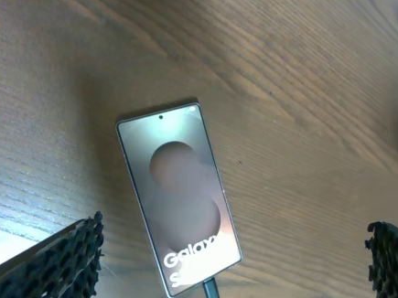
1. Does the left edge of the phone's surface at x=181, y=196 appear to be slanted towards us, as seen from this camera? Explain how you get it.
Normal (right, down, forward): [0.34, 0.00, -0.94]
Result: yes
